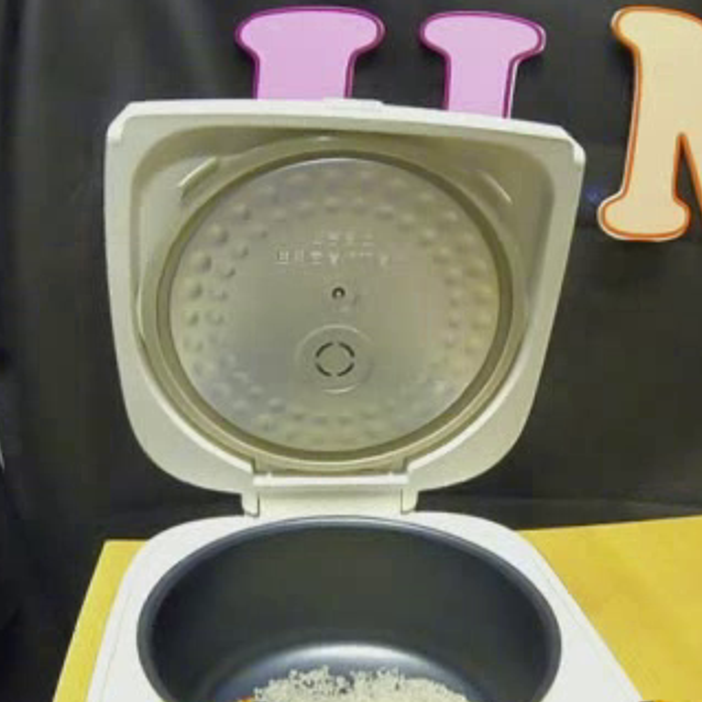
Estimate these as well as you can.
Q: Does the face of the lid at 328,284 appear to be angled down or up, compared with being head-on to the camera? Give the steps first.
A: Normal (right, down, forward): (0.08, 0.44, -0.90)
Result: down
